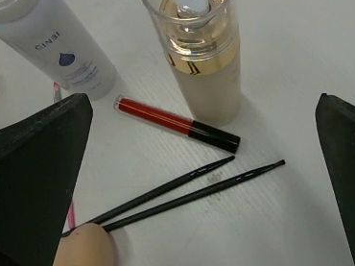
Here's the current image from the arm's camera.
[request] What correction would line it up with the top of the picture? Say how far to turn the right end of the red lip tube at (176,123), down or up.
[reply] Turn it 19 degrees up
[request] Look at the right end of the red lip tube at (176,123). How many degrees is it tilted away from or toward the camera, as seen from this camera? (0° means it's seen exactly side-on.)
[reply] 16 degrees toward
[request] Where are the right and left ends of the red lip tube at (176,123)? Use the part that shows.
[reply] (238,144) and (115,102)
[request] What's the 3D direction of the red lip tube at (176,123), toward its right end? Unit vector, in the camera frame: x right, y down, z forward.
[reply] (0.91, 0.32, -0.26)
